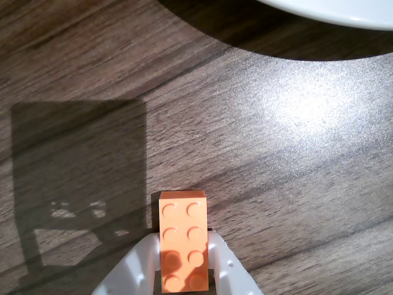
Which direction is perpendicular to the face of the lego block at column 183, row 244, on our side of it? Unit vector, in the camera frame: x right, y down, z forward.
(0.05, -0.04, -1.00)
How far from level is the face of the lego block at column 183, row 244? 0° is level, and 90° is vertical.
4°
